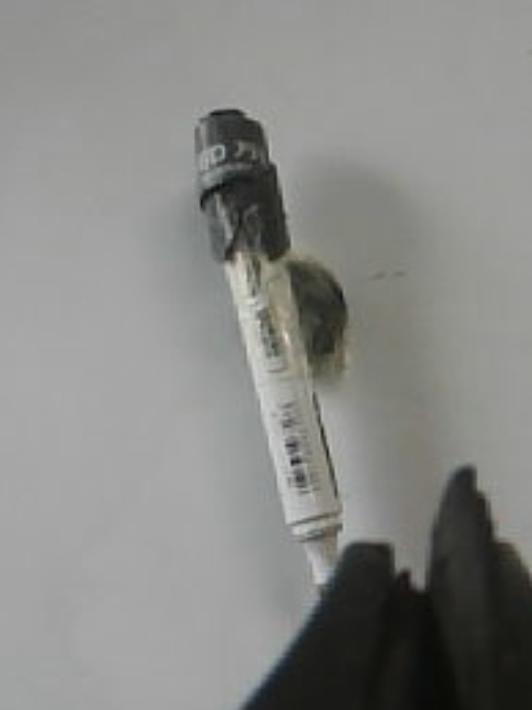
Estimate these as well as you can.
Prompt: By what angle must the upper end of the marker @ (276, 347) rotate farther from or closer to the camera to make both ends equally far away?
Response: turn it closer to the camera by 2 degrees

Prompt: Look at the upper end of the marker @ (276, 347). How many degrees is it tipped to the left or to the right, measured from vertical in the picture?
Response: left by 14 degrees

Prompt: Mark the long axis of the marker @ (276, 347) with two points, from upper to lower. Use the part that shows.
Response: (218, 111) and (333, 582)

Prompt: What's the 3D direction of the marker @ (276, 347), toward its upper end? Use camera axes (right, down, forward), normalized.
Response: [-0.24, -0.97, 0.03]

